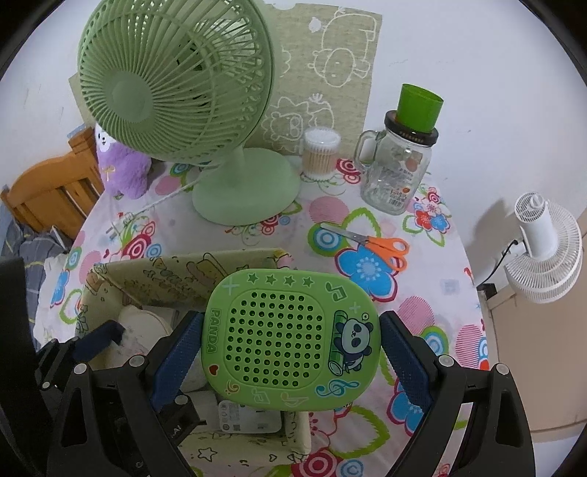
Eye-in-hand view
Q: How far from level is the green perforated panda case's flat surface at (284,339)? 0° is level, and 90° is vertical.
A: 8°
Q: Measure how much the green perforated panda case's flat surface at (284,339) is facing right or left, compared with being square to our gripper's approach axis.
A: 0°
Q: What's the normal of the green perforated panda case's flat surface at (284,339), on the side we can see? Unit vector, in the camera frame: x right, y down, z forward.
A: [0.02, -0.46, -0.89]
